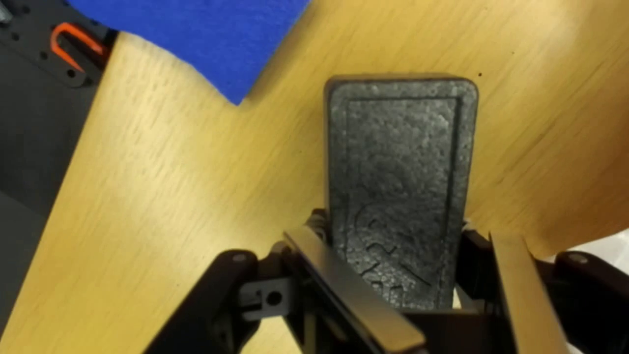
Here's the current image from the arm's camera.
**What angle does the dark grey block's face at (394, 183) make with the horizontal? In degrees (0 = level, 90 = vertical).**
2°

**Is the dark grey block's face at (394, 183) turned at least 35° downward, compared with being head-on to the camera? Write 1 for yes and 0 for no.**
0

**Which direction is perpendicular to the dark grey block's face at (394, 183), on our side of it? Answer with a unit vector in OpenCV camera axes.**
x=-0.04, y=0.31, z=-0.95

